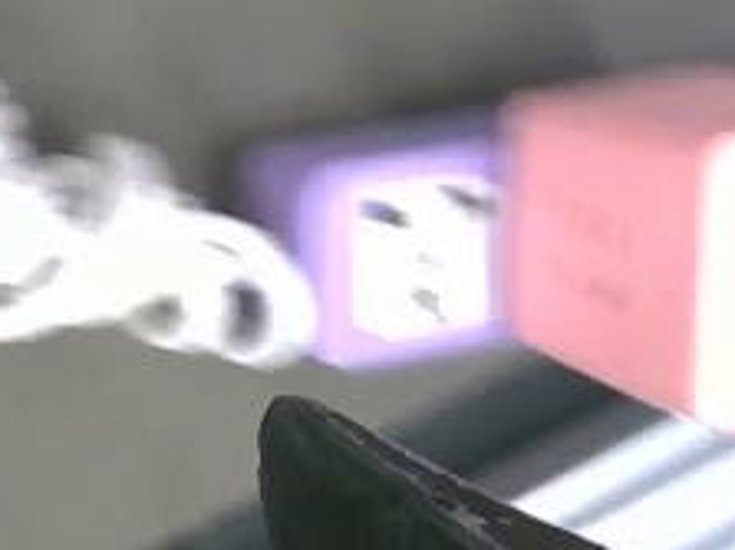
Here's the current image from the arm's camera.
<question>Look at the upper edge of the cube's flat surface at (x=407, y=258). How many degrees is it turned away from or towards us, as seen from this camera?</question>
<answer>11° towards us</answer>
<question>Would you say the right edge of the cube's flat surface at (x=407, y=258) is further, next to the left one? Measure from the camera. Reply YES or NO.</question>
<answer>YES</answer>
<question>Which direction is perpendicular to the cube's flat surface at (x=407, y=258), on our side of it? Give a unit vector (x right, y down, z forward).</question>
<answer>(0.49, 0.18, -0.85)</answer>
